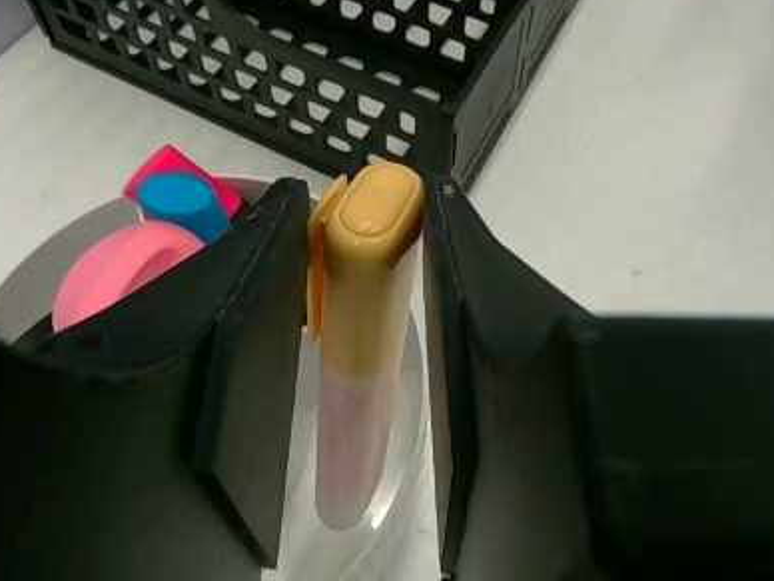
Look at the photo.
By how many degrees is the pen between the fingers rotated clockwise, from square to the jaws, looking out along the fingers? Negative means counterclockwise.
6

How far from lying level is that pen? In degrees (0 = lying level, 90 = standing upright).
78°.

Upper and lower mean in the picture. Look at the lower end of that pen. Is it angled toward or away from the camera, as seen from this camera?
Away from the camera.

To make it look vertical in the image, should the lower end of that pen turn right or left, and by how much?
Turn it 6° right.

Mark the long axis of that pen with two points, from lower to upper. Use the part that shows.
(342, 530) and (381, 162)

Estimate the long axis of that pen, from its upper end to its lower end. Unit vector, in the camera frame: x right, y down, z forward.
[-0.08, 0.60, 0.80]

